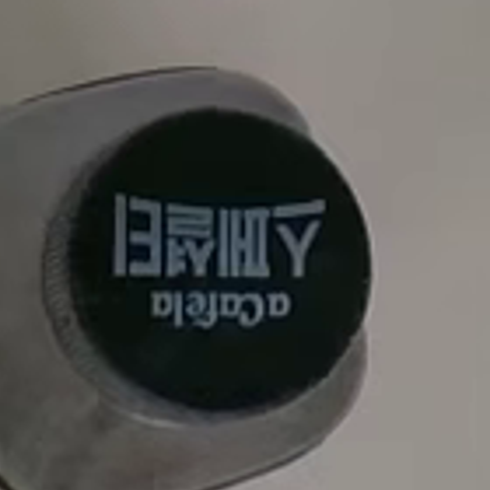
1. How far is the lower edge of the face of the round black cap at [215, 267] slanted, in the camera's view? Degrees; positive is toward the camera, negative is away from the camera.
4
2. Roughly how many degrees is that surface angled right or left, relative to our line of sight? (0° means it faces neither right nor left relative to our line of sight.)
13 degrees right
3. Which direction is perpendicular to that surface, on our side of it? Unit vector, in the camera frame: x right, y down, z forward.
[0.25, -0.09, -0.96]
